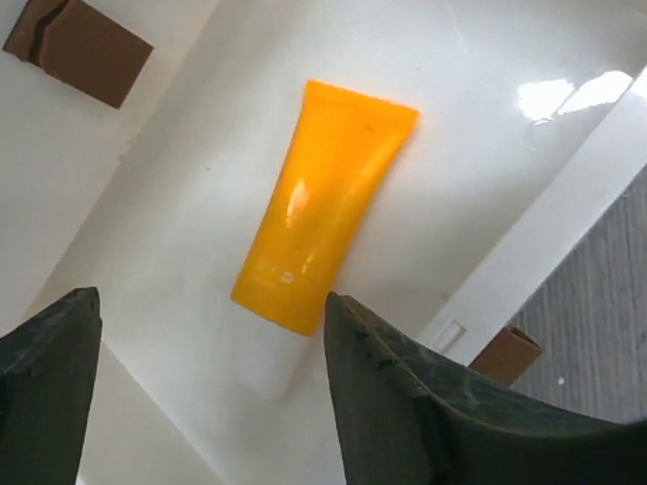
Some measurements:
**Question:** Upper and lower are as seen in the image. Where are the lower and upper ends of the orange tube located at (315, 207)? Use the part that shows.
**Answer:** (270, 321) and (361, 89)

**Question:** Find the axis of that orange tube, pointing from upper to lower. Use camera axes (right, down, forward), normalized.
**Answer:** x=-0.36, y=0.93, z=-0.06

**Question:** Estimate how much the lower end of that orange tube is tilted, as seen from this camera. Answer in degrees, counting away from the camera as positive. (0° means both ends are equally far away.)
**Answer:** -6

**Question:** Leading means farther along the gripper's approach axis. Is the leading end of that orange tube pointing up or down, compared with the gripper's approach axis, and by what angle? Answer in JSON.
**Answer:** {"direction": "up", "degrees": 39}

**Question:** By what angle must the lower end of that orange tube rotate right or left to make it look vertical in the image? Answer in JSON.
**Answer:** {"turn": "right", "degrees": 21}

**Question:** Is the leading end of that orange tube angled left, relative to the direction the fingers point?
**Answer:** No.

